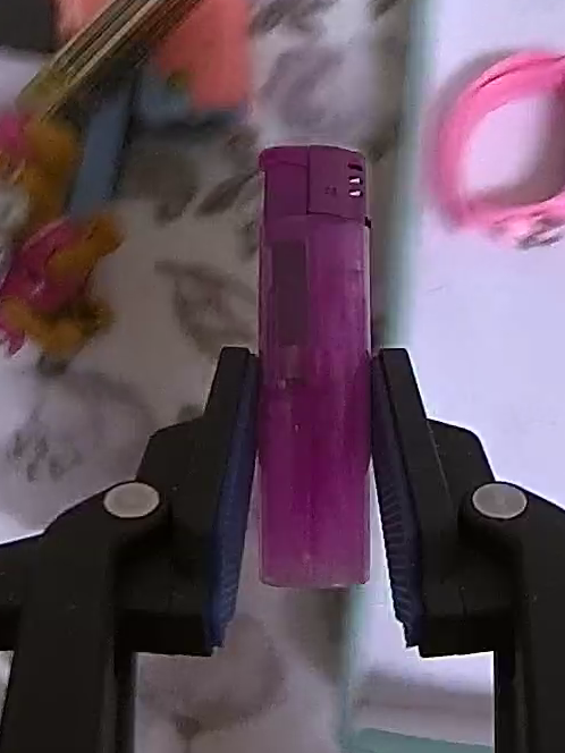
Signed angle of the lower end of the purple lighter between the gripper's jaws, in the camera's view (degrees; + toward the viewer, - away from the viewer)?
5
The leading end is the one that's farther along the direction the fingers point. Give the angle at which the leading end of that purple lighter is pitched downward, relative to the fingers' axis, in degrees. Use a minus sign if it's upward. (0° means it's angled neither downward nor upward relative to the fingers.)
-56
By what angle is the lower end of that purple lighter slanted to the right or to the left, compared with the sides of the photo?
to the right by 1°
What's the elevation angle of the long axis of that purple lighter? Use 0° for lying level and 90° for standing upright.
4°
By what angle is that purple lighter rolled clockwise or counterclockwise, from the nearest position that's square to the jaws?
counterclockwise by 1°
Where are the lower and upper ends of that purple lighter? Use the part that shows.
(317, 589) and (312, 145)
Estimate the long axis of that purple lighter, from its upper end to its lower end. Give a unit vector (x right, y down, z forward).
(0.00, 1.00, -0.07)
